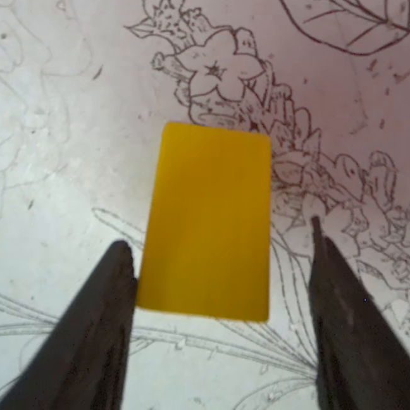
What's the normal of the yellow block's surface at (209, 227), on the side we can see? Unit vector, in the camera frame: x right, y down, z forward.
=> (0.03, -0.13, -0.99)
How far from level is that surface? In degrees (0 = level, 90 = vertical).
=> 37°.
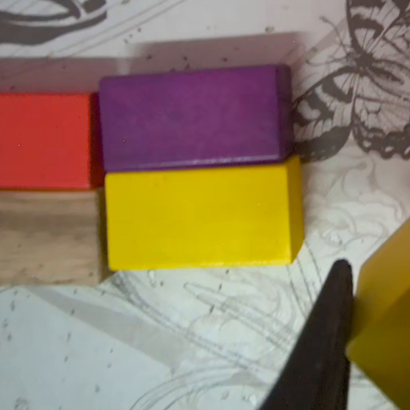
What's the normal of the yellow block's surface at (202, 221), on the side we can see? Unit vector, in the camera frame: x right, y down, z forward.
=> (-0.46, 0.31, -0.83)
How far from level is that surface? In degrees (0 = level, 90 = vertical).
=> 0°.
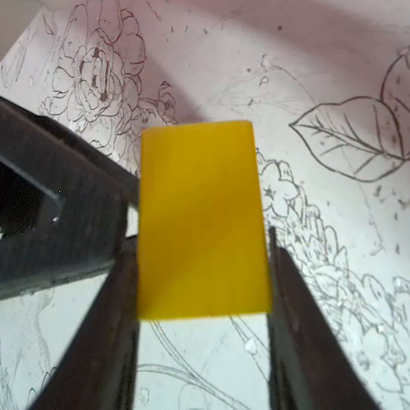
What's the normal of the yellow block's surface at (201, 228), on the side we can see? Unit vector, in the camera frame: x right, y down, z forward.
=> (-0.09, -0.22, -0.97)
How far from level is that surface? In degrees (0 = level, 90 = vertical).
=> 44°.
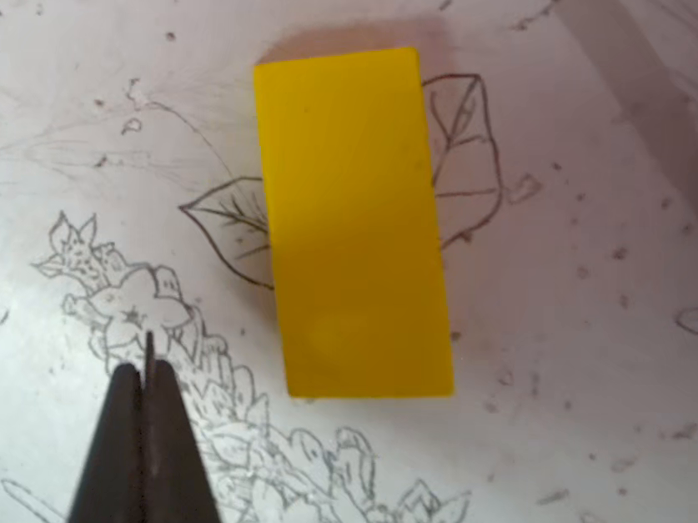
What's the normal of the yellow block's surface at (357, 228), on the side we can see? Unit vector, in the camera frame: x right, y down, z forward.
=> (0.13, 0.27, -0.95)
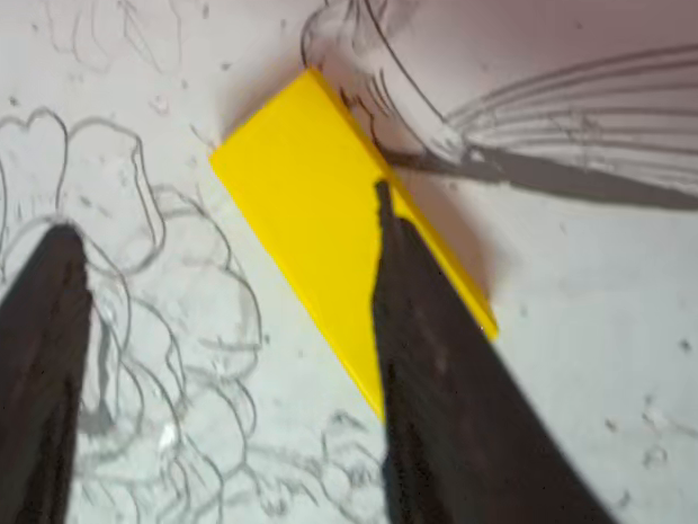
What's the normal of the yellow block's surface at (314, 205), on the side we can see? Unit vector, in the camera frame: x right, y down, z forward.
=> (-0.07, 0.28, -0.96)
